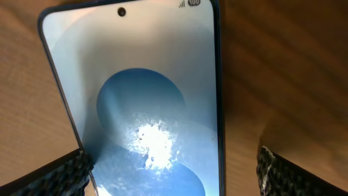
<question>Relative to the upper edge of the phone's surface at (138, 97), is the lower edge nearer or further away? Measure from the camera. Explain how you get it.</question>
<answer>Normal (right, down, forward): x=-0.05, y=0.29, z=-0.96
Result: further away</answer>
